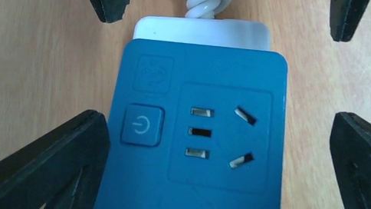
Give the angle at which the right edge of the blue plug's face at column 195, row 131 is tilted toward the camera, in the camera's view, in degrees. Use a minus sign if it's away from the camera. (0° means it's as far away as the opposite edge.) 8
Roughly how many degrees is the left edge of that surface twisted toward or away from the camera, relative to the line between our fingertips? away by 3 deg
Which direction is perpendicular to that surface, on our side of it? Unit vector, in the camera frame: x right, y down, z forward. (-0.16, -0.07, -0.98)
